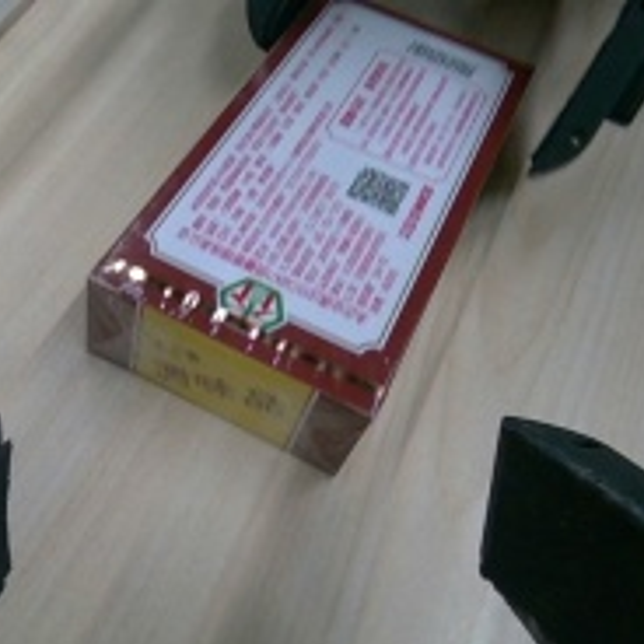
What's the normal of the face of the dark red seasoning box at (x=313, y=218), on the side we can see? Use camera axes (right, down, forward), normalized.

x=0.26, y=-0.59, z=-0.76

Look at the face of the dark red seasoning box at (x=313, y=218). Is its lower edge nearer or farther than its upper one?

nearer

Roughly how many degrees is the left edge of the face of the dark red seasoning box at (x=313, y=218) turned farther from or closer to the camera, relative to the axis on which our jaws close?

closer by 7 degrees

